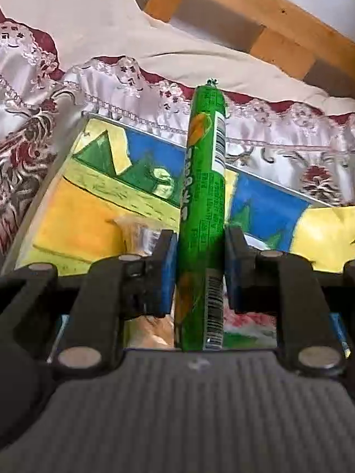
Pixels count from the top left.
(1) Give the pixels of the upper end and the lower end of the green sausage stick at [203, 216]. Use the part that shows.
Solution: [210, 80] and [196, 351]
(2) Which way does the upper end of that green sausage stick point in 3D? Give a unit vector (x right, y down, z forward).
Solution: x=0.08, y=-0.89, z=0.44
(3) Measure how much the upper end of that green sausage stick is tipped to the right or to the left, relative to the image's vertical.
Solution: Right by 3°
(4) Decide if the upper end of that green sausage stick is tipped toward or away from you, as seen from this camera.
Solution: Away
